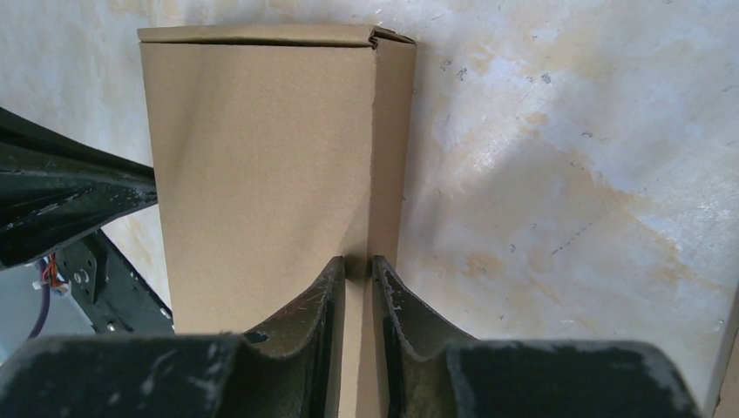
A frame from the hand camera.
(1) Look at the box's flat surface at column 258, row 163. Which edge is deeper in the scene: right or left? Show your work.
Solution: Normal (right, down, forward): [-0.49, 0.26, -0.83]
Result: Left
